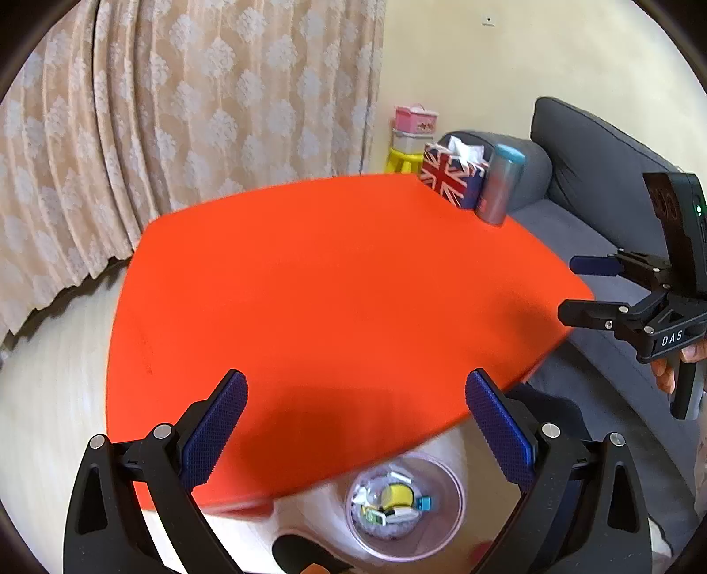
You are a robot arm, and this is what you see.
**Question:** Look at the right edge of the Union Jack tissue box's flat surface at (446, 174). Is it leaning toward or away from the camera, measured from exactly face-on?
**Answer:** Toward.

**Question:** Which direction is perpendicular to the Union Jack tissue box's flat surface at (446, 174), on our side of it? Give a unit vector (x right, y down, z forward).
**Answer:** (-0.93, 0.22, -0.30)

